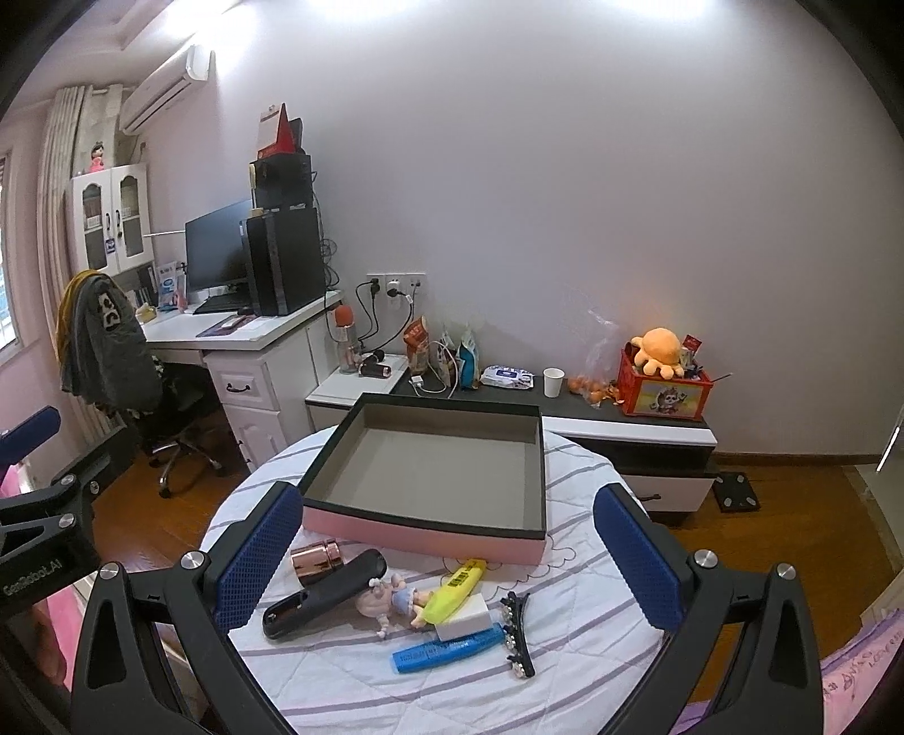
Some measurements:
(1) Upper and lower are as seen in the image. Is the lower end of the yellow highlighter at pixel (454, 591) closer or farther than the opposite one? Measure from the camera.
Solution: Closer
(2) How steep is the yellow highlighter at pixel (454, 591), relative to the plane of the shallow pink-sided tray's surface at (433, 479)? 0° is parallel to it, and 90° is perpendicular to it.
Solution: 21°
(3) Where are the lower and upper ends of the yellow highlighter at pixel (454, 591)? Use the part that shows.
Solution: (425, 623) and (482, 559)
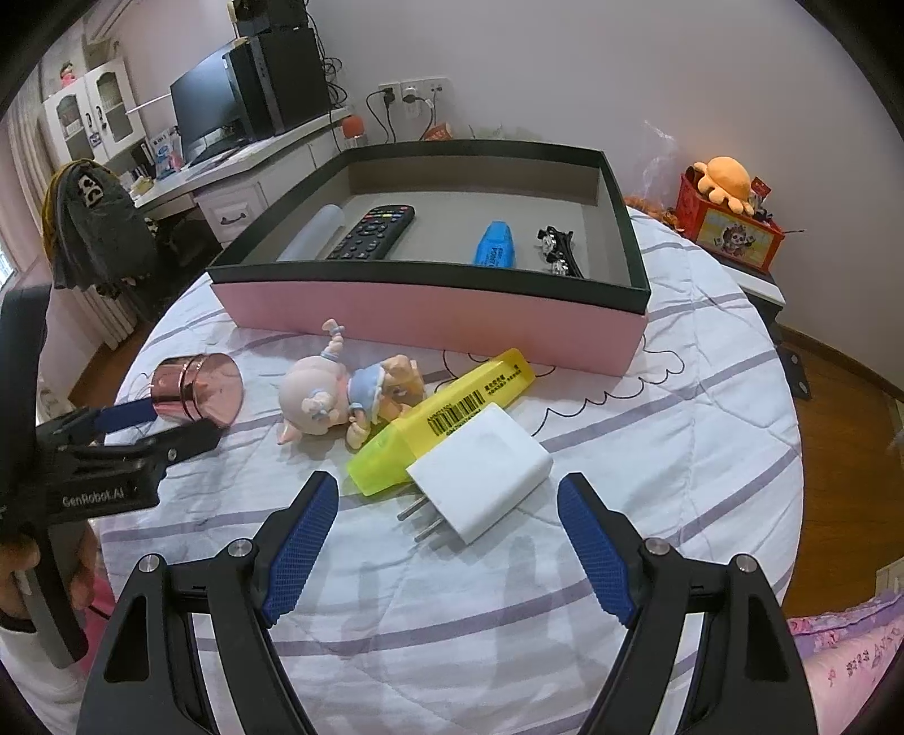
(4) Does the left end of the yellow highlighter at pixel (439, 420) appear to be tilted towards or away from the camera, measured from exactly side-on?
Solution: Towards the camera
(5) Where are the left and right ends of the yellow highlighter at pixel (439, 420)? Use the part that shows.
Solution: (354, 481) and (523, 357)
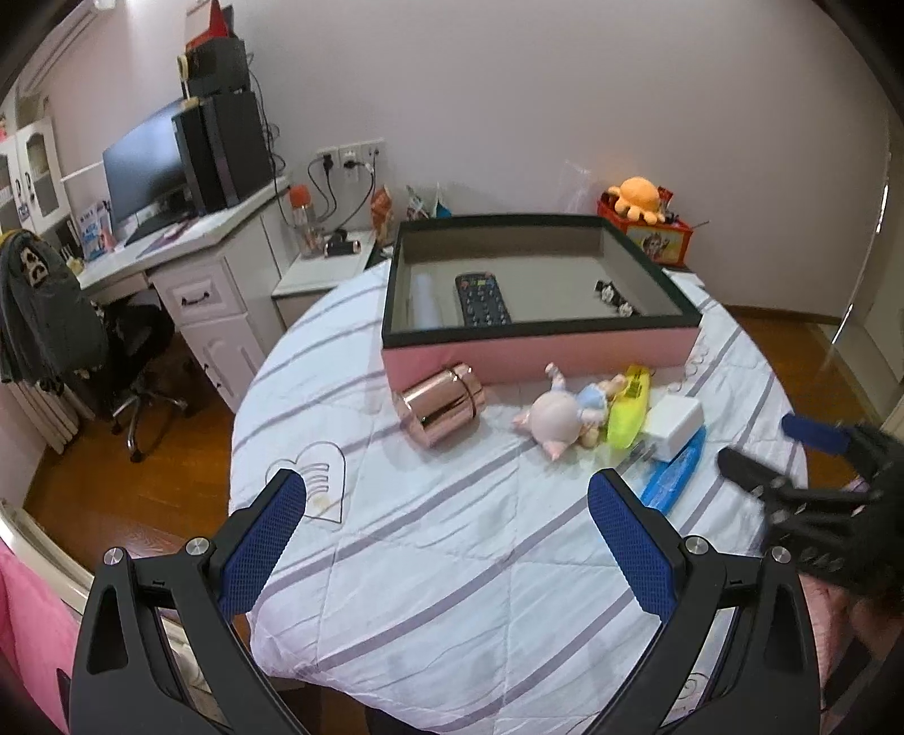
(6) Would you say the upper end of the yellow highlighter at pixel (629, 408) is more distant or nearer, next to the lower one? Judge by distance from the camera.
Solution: More distant
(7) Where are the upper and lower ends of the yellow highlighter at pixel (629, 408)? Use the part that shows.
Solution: (642, 366) and (615, 450)
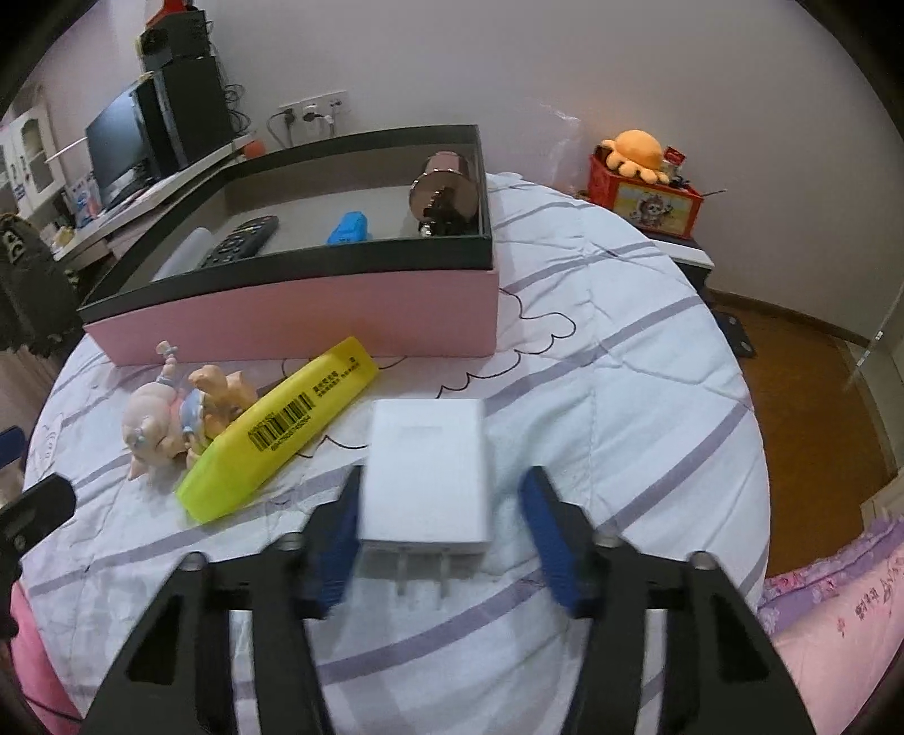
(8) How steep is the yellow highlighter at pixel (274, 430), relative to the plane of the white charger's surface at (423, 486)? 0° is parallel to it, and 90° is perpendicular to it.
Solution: 1°
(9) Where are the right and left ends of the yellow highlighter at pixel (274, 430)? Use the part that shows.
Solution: (366, 352) and (188, 513)
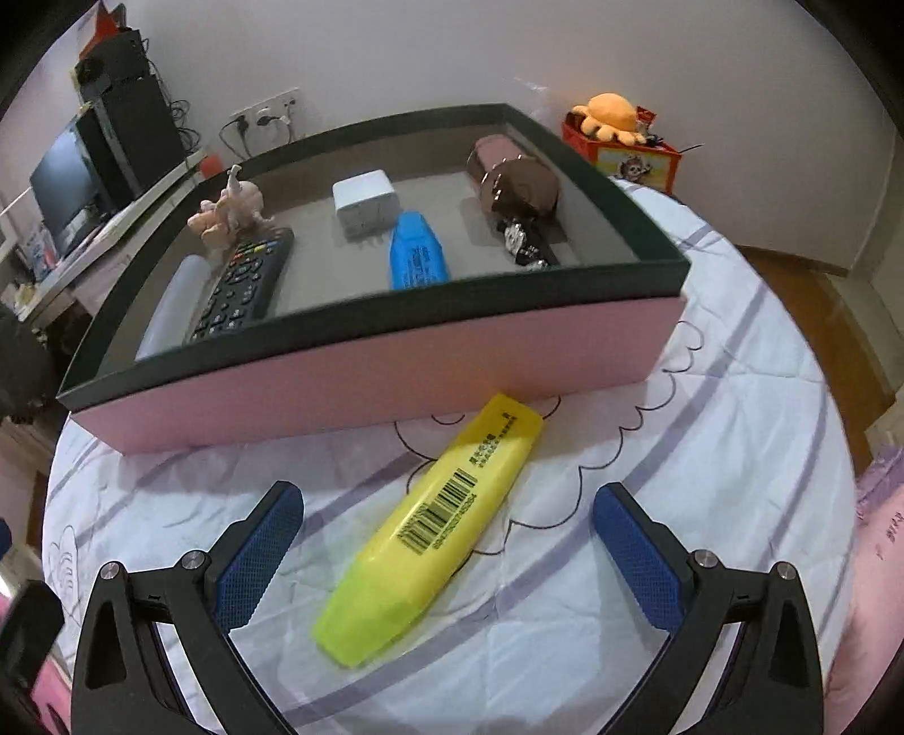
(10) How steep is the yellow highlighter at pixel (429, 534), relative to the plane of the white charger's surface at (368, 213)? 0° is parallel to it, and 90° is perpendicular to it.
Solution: 39°
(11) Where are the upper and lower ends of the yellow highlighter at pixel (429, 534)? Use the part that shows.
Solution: (520, 401) and (330, 657)
